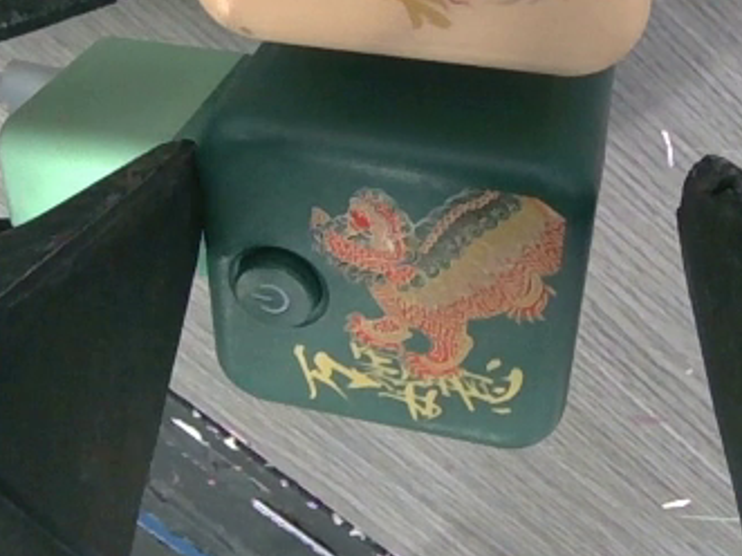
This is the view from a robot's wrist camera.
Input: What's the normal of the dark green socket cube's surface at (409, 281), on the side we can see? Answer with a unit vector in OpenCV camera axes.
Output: [-0.25, 0.64, -0.72]
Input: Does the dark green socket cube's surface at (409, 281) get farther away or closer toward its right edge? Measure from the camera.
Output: closer
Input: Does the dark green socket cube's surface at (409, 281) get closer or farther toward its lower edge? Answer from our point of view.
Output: farther
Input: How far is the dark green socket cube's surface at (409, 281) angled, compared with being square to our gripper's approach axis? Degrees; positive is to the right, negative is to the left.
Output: -12
